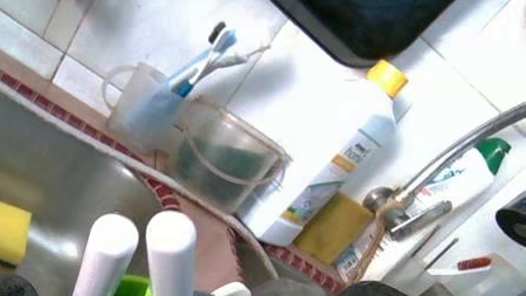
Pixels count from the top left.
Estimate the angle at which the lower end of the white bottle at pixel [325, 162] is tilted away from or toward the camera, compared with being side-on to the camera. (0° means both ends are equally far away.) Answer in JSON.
{"direction": "away", "degrees": 3}
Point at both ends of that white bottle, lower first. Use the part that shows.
[258, 238] and [403, 74]
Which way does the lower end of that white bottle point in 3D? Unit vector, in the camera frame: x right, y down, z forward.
x=-0.62, y=0.78, z=0.10
